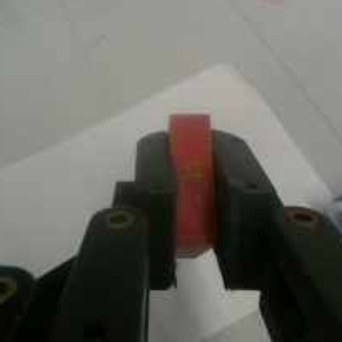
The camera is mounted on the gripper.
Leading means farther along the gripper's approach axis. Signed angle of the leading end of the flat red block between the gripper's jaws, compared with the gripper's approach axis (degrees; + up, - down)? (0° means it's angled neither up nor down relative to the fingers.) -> 44
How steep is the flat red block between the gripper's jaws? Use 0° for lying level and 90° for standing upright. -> 2°
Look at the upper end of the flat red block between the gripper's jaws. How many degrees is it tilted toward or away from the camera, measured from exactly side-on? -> 23° away
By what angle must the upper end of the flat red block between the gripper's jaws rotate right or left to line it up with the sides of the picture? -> turn it 3° right
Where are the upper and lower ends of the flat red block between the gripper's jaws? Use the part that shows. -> (190,113) and (198,257)
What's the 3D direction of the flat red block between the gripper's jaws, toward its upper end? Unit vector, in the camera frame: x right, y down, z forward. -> [-0.02, -0.92, 0.40]
